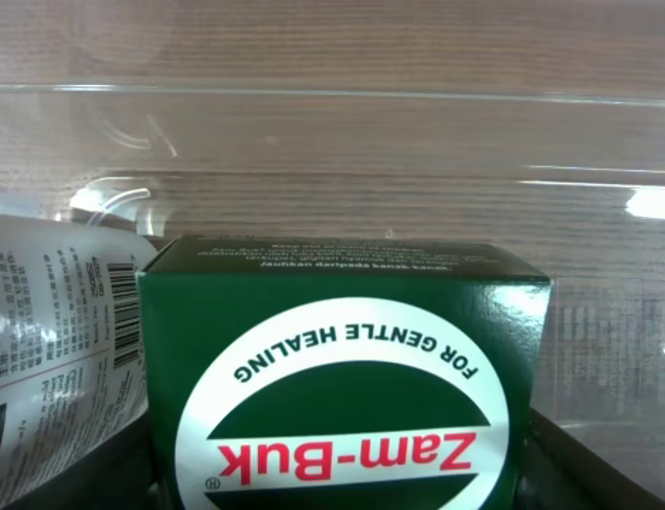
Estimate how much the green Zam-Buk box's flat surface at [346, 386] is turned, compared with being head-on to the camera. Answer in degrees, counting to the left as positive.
-7
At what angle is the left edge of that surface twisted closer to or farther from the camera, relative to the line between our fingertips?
Closer to the camera by 7 deg.
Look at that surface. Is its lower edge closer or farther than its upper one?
Farther.
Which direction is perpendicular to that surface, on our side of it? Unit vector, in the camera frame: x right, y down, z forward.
(0.08, 0.20, -0.98)
